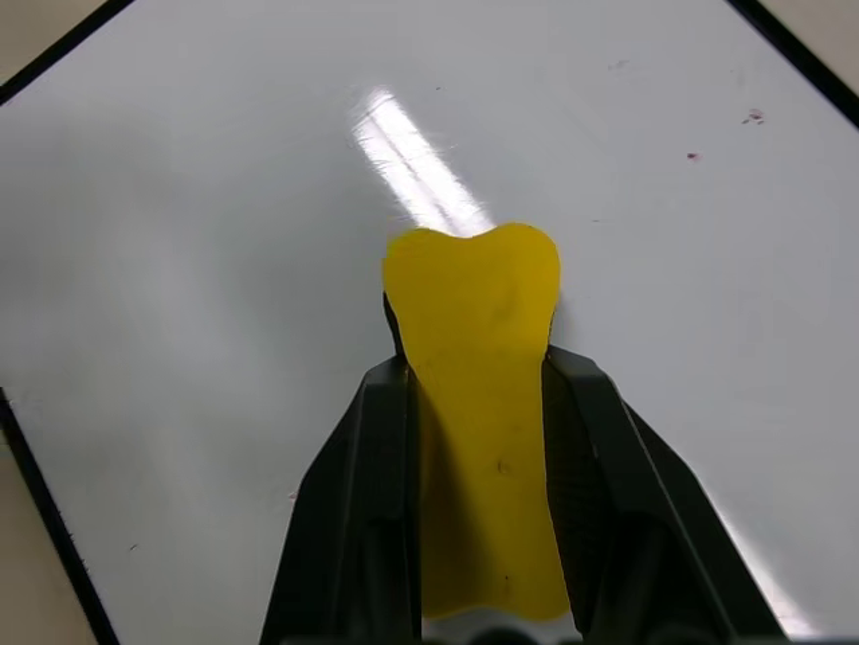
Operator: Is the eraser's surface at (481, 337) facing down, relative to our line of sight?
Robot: No.
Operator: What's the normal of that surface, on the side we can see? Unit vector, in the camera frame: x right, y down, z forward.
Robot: (-0.02, -0.19, -0.98)
